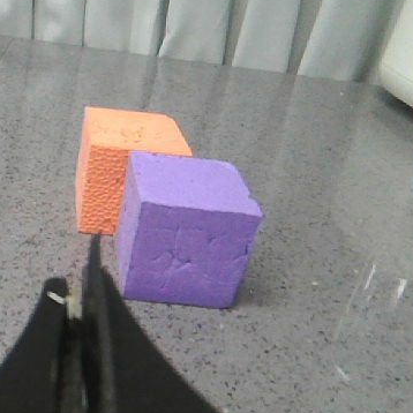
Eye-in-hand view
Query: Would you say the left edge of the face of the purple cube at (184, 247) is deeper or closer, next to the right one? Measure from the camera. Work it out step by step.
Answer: Normal (right, down, forward): x=0.20, y=0.50, z=-0.84
Result: Closer
